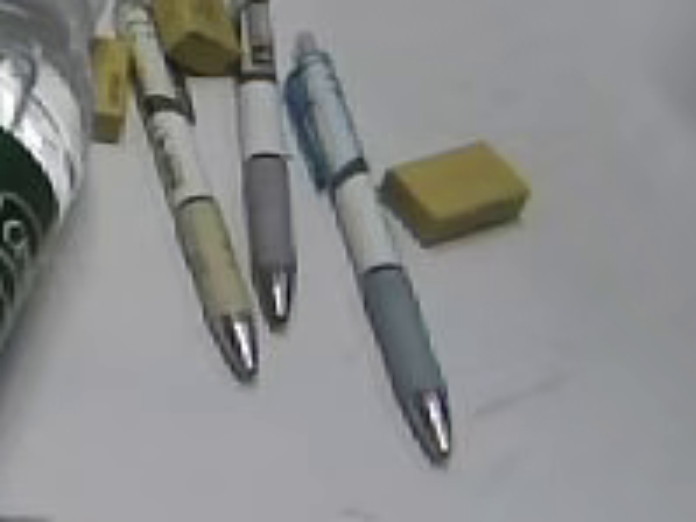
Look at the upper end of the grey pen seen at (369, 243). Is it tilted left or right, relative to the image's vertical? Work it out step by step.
Ends: upper (294, 36); lower (447, 460)
Result: left
